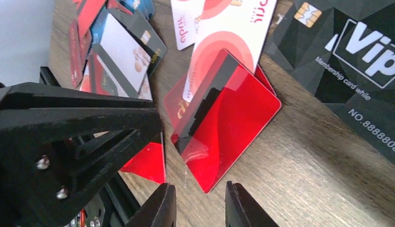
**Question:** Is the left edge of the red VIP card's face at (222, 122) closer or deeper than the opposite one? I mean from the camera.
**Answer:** deeper

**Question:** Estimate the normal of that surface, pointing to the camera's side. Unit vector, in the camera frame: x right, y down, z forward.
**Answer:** x=-0.72, y=0.06, z=-0.69

